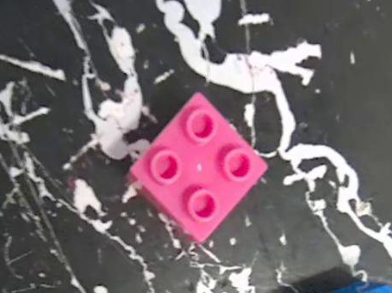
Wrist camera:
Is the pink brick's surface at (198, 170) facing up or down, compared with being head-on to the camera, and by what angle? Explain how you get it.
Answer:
Normal (right, down, forward): x=0.20, y=-0.16, z=-0.97
Result: Up by 7°.
